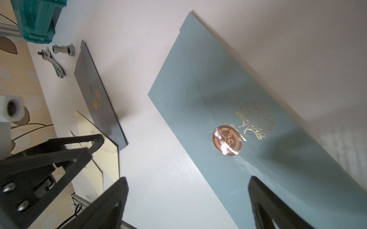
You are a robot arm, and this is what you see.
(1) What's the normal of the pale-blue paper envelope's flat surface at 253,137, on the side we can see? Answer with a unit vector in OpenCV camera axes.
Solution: (-0.55, 0.21, -0.81)
